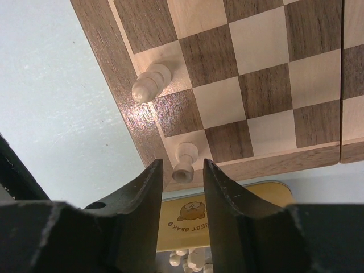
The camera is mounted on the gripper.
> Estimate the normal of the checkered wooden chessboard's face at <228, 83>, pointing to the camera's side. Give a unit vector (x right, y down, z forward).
[-0.13, 0.47, -0.87]
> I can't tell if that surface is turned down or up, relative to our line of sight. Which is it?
Down
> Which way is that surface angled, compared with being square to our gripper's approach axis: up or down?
Up
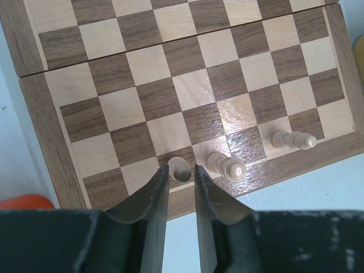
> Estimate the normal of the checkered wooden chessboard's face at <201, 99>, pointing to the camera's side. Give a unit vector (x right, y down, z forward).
[0.13, 0.00, -0.99]
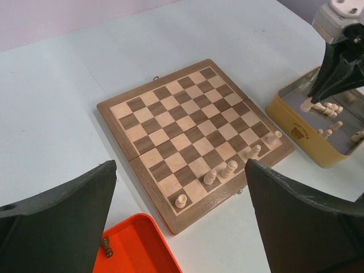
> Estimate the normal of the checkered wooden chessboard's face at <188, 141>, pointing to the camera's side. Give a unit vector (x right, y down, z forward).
[0.10, -0.50, -0.86]
